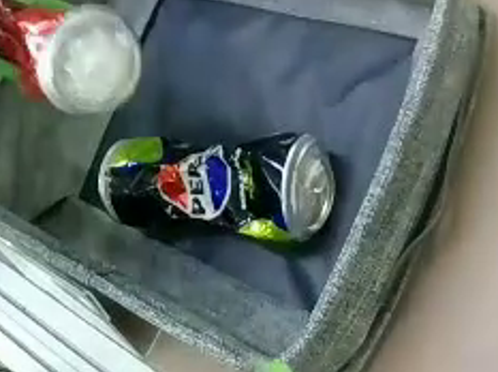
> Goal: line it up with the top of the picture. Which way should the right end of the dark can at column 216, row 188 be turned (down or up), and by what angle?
turn it 3 deg up
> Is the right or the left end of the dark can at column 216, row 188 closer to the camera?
the right end
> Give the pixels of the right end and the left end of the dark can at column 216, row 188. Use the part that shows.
column 334, row 193 and column 98, row 183
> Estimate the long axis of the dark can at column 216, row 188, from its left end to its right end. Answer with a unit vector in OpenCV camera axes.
x=0.87, y=0.04, z=-0.49
